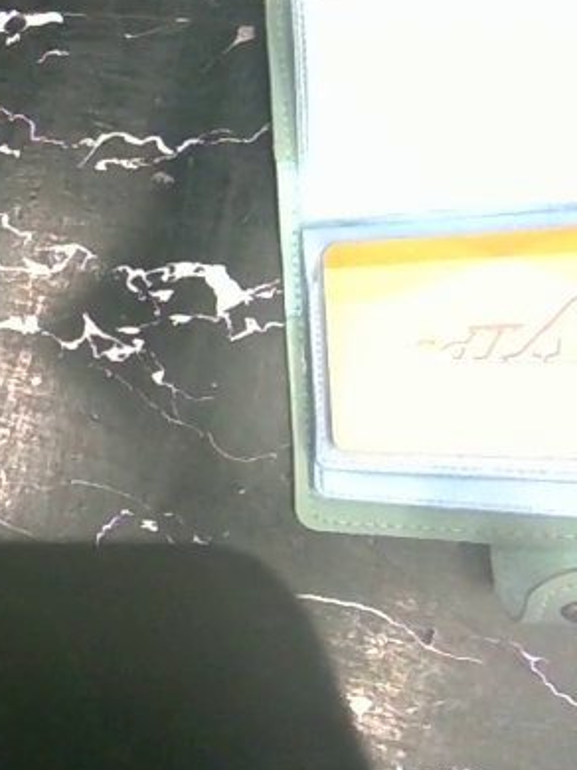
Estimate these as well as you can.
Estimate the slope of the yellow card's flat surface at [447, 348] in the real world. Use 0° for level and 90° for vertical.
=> 1 deg
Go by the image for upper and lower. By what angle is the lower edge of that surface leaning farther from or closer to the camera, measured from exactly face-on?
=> 0 deg
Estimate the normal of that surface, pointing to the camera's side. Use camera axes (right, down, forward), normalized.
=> [0.02, 0.03, -1.00]
